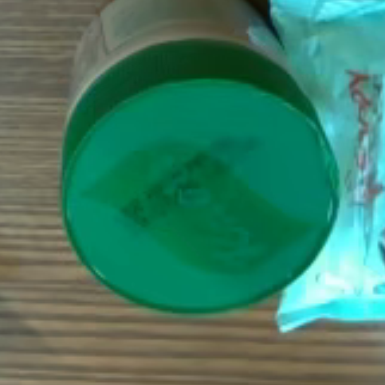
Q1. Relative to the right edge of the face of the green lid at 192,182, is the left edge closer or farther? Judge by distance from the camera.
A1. Closer.

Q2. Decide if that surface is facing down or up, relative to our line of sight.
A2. Down.

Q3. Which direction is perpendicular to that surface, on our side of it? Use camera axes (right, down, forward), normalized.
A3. x=0.13, y=0.49, z=-0.86

